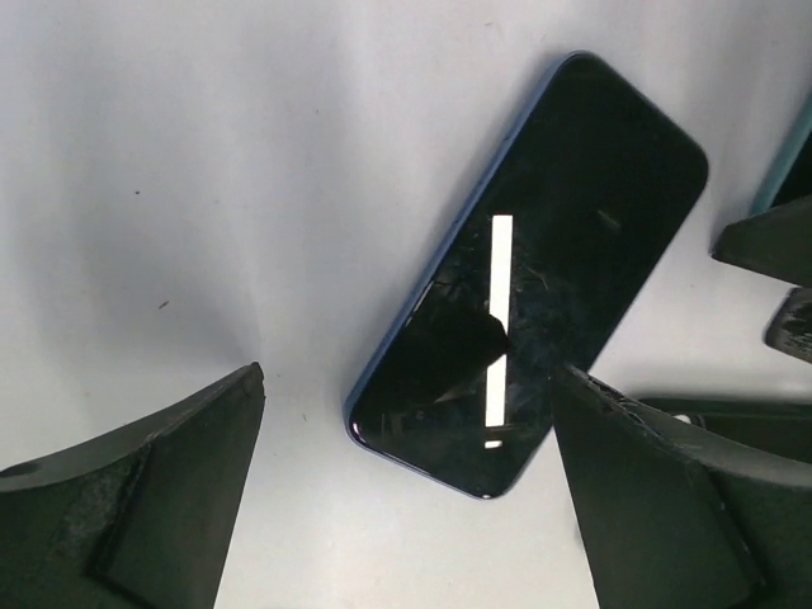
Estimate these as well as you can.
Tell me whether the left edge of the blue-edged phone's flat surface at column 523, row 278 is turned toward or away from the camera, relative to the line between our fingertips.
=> Toward
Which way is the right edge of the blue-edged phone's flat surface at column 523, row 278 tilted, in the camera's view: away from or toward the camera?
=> Away
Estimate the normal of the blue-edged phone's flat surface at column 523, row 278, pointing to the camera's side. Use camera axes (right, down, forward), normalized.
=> x=0.24, y=0.21, z=-0.95
